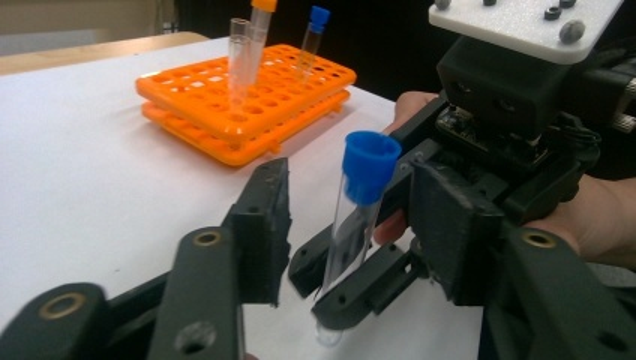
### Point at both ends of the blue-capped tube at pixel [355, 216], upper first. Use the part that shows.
[377, 133] and [331, 301]

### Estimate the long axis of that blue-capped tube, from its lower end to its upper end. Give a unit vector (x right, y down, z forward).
(0.13, -0.79, -0.59)

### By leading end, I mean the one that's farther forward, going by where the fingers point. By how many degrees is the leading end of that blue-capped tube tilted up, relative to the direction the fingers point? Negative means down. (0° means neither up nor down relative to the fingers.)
-71

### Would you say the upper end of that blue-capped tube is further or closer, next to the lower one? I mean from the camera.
Closer.

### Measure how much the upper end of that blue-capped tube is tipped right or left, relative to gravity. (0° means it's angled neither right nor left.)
5° left.

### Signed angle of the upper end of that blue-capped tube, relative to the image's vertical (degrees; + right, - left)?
15

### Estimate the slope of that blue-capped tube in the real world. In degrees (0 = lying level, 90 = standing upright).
85°.

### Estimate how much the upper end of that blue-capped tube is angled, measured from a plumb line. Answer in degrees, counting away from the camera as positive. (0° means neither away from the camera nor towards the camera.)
-1

